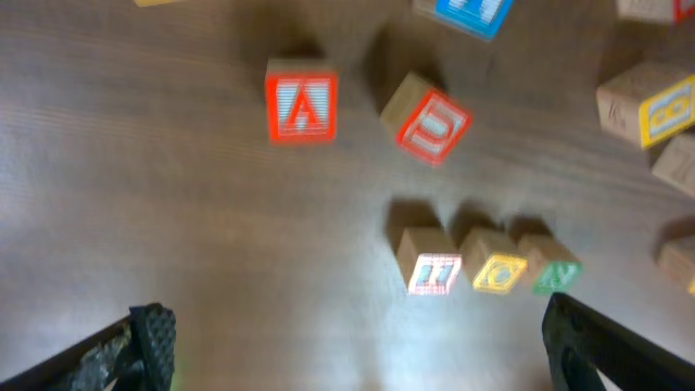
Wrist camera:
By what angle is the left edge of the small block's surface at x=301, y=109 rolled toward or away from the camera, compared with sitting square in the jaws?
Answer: toward by 8°
